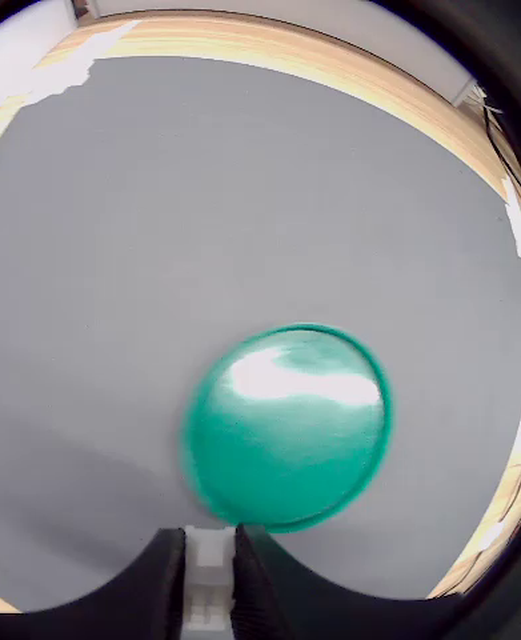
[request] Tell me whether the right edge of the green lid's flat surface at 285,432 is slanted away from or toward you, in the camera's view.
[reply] away
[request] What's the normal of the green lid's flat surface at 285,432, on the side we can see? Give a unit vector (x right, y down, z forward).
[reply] [0.12, -0.13, -0.98]
